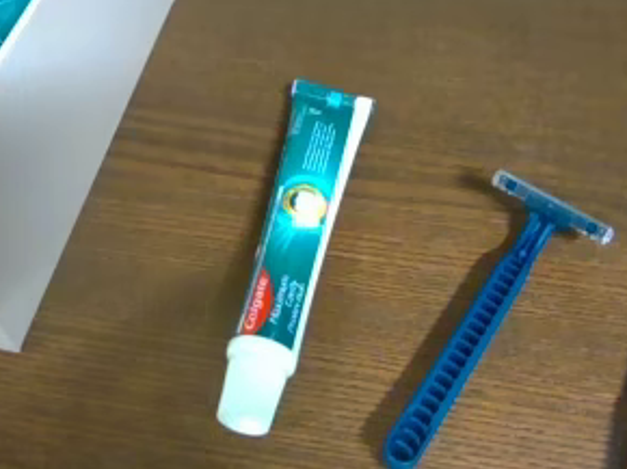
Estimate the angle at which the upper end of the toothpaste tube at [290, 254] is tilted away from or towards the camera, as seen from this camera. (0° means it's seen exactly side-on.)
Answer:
36° away
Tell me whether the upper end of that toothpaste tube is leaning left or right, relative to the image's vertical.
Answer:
right
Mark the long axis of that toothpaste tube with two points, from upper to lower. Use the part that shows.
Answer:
[334, 88] and [242, 433]
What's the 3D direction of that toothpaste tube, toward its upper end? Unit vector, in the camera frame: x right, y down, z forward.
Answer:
[0.20, -0.79, 0.58]
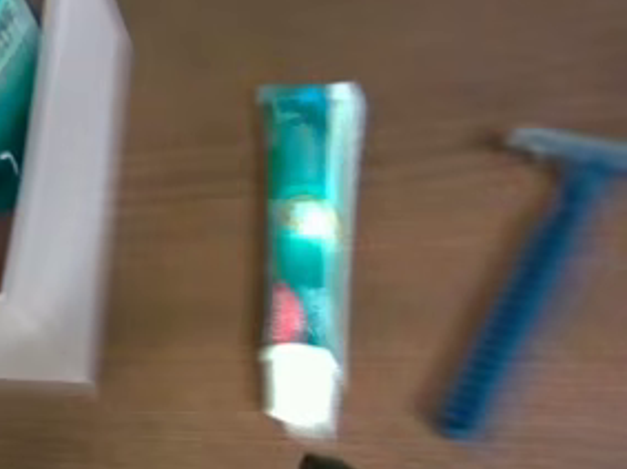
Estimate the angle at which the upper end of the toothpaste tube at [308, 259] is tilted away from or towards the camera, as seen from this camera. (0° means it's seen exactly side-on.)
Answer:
29° away
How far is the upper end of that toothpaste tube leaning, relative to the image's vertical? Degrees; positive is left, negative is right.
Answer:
-2
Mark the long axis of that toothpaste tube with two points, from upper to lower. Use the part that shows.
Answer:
[313, 84] and [302, 436]
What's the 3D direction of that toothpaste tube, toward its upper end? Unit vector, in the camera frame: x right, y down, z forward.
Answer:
[0.02, -0.87, 0.49]
